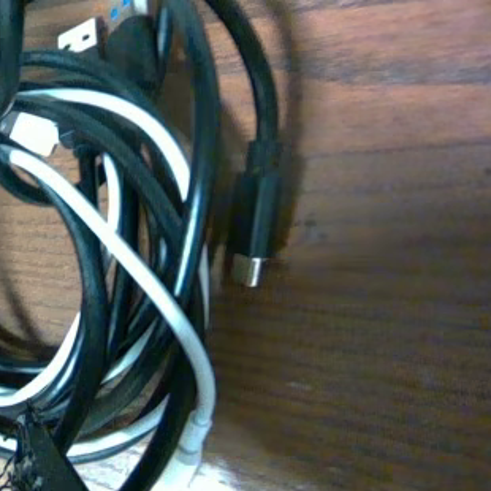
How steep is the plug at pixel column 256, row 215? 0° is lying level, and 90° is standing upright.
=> 8 deg
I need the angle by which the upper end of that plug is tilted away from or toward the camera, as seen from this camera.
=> 3 deg away
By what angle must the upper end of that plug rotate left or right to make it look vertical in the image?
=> turn it 7 deg left
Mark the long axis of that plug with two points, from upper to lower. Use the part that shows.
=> column 265, row 141 and column 246, row 286
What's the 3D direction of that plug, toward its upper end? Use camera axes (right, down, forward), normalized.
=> x=0.10, y=-0.99, z=0.00
